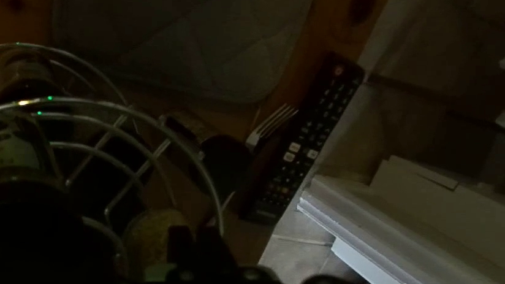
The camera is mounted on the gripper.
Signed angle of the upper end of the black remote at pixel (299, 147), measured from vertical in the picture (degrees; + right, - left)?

29

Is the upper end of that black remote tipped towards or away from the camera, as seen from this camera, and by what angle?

towards the camera by 6 deg

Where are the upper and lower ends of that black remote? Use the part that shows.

(348, 59) and (255, 226)

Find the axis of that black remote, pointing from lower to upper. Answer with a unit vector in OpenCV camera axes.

x=0.43, y=-0.89, z=-0.13

